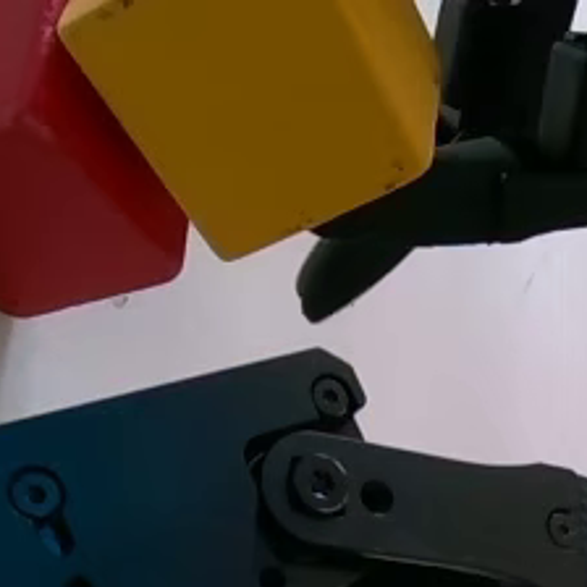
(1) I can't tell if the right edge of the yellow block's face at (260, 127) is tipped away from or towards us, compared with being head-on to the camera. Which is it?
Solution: towards us
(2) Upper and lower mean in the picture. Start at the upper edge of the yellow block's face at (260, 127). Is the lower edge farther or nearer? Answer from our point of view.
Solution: farther
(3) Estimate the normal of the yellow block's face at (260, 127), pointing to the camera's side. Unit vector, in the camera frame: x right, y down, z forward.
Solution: (-0.11, 0.58, -0.81)
